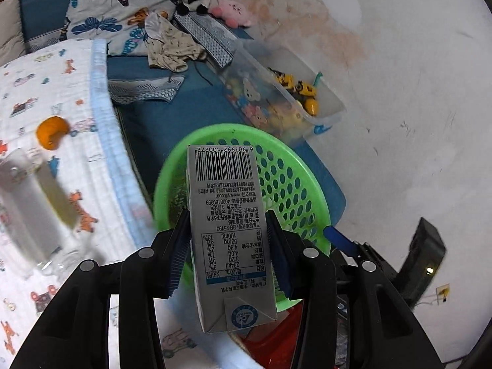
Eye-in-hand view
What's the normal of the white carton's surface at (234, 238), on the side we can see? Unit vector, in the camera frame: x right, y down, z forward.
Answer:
(0.22, -0.37, -0.90)
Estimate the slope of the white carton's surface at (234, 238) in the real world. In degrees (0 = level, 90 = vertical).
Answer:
13 degrees.
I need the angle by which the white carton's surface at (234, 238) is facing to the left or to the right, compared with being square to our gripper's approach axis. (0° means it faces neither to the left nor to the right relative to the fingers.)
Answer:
Right by 9 degrees.
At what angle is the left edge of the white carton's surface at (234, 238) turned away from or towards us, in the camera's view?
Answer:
Towards by 10 degrees.
